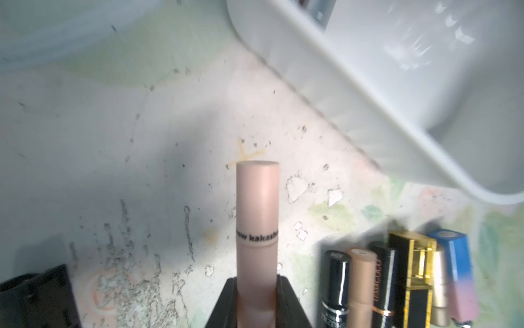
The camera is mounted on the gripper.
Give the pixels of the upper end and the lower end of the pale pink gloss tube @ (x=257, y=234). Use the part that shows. (x=257, y=161) and (x=258, y=327)
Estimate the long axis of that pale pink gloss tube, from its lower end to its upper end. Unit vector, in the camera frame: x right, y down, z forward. x=0.00, y=-1.00, z=-0.09
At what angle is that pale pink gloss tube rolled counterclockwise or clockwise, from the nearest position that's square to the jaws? 0 deg.
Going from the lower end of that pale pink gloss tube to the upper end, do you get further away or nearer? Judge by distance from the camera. Nearer.
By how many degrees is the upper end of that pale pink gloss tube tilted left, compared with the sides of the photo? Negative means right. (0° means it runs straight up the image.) 0
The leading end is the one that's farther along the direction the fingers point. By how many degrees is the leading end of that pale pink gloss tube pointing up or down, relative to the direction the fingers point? Up by 72 deg.
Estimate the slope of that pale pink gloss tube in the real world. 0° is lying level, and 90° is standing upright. 6 deg.
